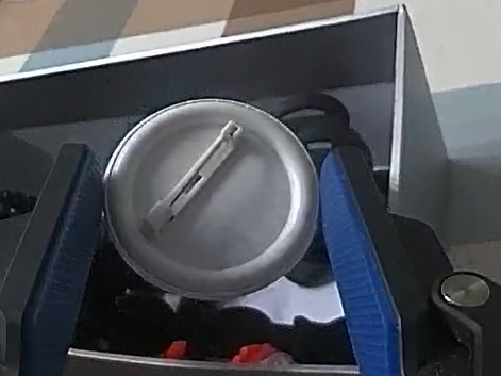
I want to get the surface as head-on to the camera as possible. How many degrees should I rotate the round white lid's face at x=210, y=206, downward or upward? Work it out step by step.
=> Normal (right, down, forward): x=0.04, y=-0.32, z=-0.95
Result: Turn it 17 degrees down.
